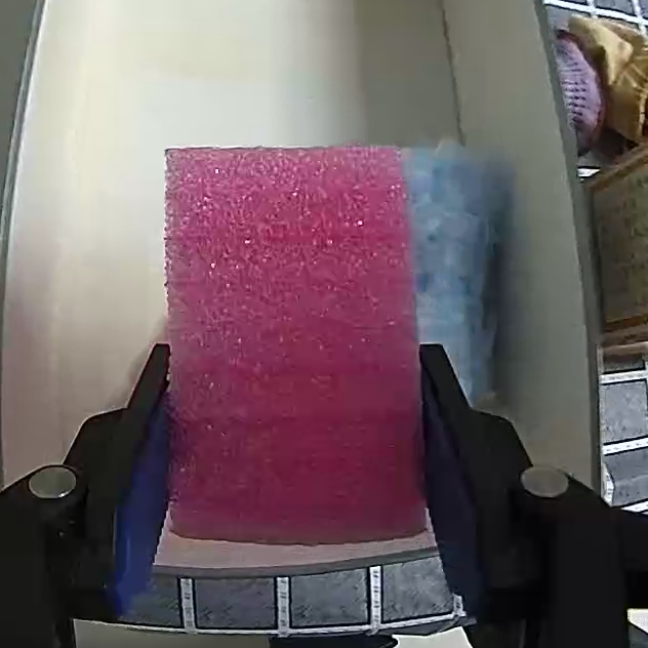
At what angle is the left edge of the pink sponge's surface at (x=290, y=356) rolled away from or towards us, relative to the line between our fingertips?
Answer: Towards us by 2 degrees
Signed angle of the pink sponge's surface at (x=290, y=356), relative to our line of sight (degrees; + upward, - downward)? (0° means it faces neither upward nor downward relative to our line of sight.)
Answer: 1
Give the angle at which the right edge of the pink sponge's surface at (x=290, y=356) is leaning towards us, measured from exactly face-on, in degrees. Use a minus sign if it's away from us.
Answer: -2
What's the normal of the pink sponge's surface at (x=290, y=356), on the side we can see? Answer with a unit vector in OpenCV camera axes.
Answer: (0.09, -0.07, -0.99)
